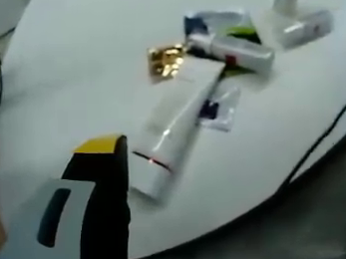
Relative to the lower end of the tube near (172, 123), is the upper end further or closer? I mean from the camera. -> further
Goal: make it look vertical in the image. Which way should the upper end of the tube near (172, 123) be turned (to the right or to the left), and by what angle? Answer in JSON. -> {"turn": "left", "degrees": 26}
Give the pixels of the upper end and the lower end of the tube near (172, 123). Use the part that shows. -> (208, 55) and (140, 191)
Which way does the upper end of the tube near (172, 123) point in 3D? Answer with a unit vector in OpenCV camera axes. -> [0.41, -0.82, 0.40]
